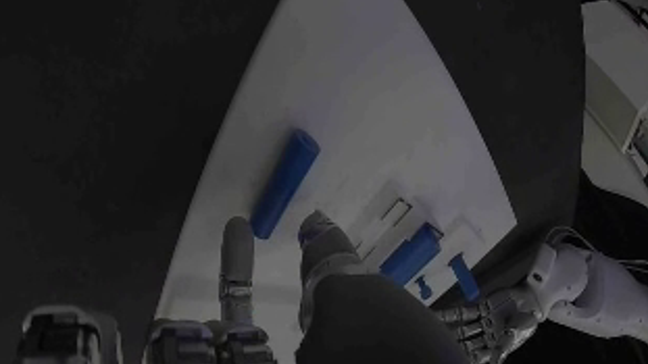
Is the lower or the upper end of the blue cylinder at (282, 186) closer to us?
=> the upper end
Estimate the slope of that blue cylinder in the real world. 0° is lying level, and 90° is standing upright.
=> 0°
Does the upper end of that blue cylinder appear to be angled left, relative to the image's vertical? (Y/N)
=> N
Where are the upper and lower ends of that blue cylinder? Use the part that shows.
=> (309, 137) and (255, 235)
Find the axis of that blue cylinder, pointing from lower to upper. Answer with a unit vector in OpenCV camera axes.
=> [0.58, -0.73, -0.37]
